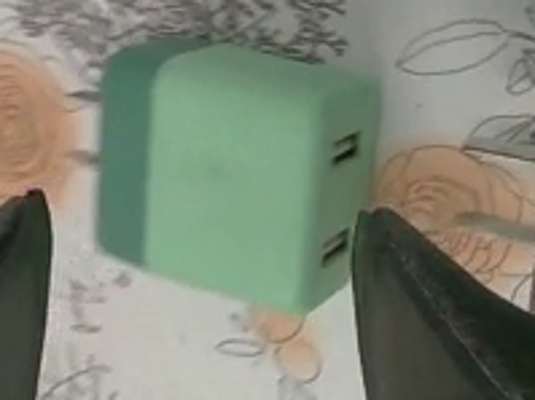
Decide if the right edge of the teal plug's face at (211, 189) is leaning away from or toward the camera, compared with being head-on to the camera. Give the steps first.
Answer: Normal (right, down, forward): x=-0.47, y=0.26, z=-0.84
Result: toward
